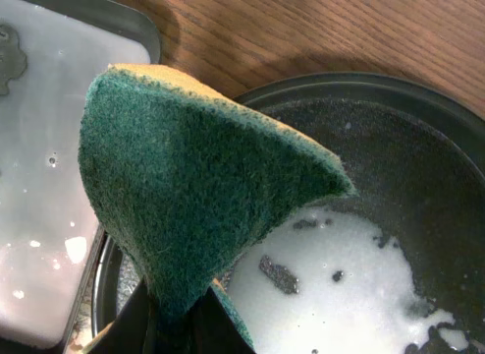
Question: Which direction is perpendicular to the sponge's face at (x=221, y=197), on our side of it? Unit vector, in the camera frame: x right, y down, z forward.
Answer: [0.18, 0.17, -0.97]

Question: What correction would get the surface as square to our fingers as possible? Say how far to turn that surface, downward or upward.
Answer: Turn it 17 deg down.

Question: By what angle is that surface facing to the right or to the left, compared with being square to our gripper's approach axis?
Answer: 2 deg left.

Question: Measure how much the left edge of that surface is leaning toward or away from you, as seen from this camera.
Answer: 7 deg toward.

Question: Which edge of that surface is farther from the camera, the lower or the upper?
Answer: Lower.

